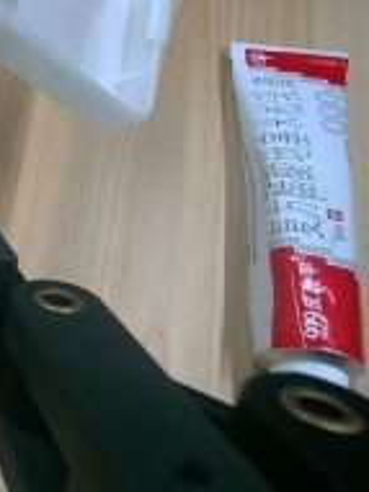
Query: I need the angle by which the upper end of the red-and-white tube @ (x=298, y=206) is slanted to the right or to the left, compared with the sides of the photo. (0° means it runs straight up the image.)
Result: 4 degrees left.
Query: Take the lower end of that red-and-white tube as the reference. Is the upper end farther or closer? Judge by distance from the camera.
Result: Farther.
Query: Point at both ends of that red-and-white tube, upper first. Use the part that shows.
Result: (x=285, y=33) and (x=312, y=381)
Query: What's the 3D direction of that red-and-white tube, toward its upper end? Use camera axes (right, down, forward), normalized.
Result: [0.04, -0.83, 0.55]
